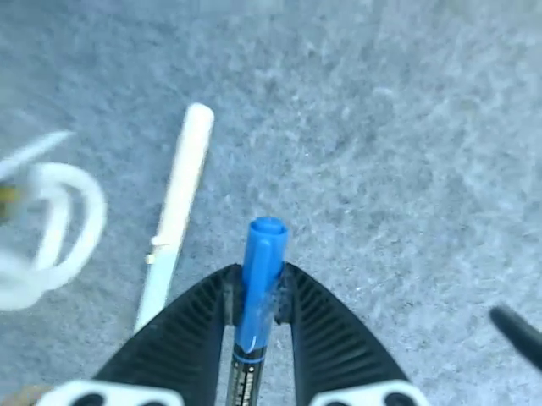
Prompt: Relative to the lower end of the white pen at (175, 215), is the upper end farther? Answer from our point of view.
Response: no

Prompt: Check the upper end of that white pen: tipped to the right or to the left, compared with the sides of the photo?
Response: to the right

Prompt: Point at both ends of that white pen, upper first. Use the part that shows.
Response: (202, 104) and (145, 333)

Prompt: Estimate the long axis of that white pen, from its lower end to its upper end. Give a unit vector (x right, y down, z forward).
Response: (0.30, -0.90, -0.32)

